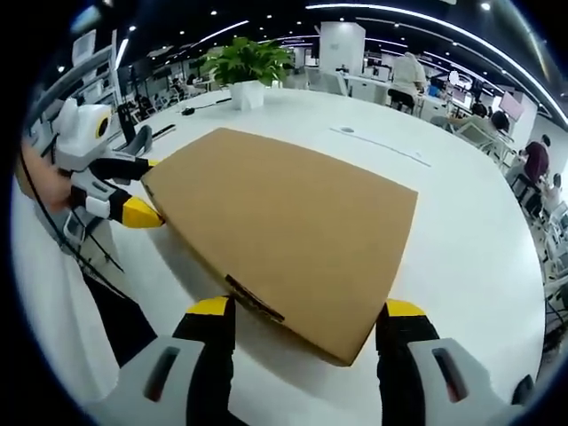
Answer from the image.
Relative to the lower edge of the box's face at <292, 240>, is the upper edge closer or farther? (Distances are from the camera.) farther
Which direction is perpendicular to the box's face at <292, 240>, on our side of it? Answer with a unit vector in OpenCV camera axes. x=-0.07, y=-0.69, z=-0.72
